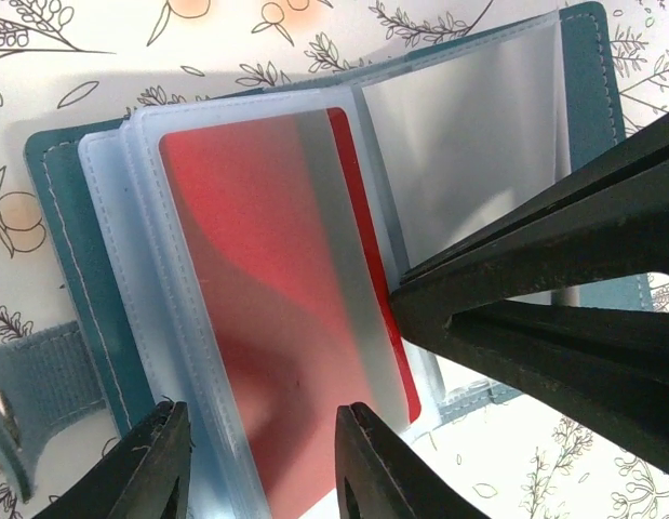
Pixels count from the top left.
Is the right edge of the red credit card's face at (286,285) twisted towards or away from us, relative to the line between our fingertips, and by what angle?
away from us by 35°

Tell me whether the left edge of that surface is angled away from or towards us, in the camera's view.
towards us

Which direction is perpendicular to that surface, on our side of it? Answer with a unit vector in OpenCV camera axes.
x=0.68, y=-0.05, z=-0.73

